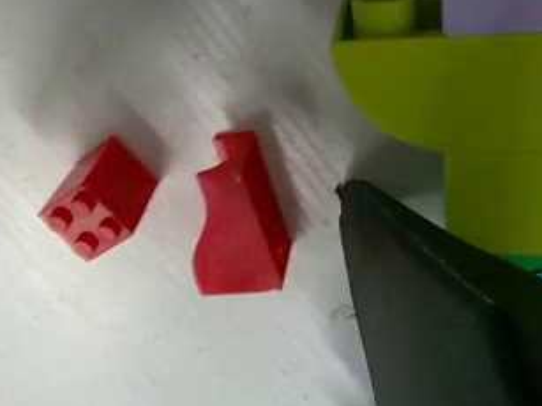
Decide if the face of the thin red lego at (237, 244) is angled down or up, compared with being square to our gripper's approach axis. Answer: Up.
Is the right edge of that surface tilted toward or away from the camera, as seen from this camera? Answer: Toward.
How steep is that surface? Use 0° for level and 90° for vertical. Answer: 3°.
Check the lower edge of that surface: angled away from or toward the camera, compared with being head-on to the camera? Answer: Away.
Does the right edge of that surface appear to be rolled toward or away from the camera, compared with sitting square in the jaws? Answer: Toward.
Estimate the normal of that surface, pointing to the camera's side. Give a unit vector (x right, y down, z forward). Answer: [-0.18, 0.55, -0.81]
